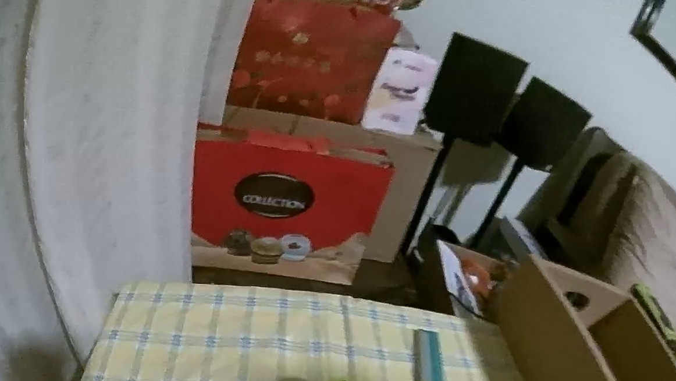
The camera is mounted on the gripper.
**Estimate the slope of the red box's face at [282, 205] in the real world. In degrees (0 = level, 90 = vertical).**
90°

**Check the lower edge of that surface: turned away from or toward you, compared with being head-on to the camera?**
away from me

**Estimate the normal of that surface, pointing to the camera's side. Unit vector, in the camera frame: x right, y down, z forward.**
x=0.07, y=0.43, z=-0.90

